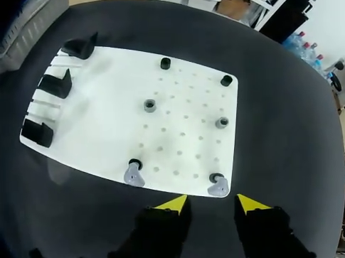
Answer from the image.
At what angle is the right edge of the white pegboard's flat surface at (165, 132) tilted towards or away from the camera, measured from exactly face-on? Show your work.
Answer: Normal (right, down, forward): [0.10, -0.31, -0.95]
Result: Away by 3 degrees
